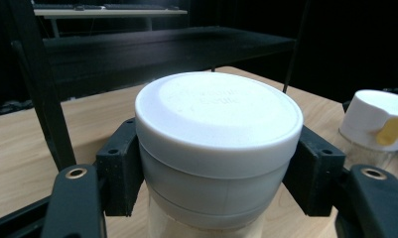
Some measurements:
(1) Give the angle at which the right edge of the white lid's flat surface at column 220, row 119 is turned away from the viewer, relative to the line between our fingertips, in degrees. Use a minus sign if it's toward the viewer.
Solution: 2
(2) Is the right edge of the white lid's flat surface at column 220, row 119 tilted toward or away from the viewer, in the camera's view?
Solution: Away.
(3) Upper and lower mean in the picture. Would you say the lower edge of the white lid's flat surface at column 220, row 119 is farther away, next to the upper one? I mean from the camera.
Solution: No.
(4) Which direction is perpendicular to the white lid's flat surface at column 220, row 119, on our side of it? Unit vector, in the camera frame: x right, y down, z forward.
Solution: (0.07, -0.84, -0.54)
